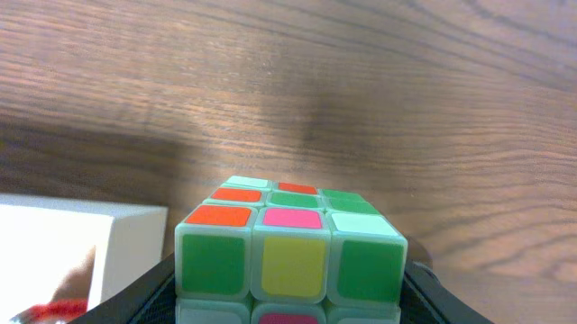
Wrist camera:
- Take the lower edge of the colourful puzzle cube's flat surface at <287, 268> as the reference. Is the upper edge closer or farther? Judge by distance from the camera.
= closer
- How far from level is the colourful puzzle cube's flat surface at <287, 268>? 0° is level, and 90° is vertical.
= 14 deg
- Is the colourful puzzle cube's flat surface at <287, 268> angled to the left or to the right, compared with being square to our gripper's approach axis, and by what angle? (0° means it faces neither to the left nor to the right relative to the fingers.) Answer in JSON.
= {"direction": "right", "degrees": 2}
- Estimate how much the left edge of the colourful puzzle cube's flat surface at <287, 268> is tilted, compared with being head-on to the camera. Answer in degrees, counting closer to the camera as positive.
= 2
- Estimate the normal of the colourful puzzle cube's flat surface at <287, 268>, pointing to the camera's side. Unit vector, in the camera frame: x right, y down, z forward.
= [0.04, 0.12, -0.99]
